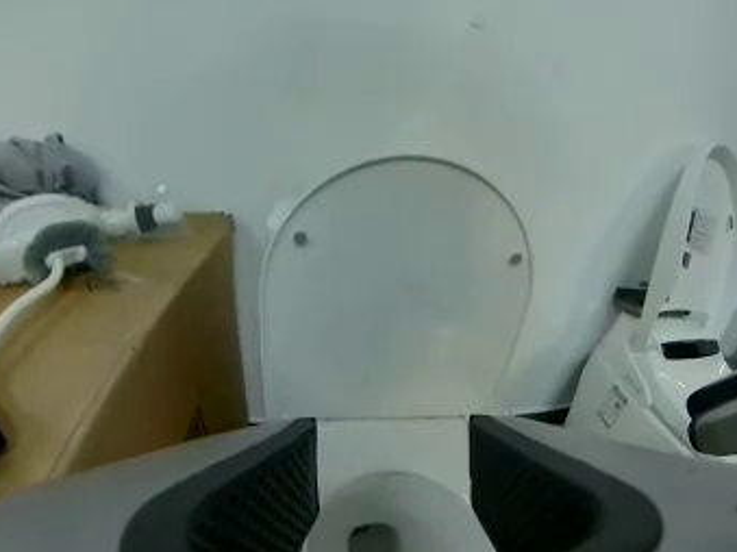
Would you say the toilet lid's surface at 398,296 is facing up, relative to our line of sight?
No.
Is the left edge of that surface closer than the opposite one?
Yes.
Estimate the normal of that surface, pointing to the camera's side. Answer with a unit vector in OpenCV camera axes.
[0.11, 0.38, -0.92]
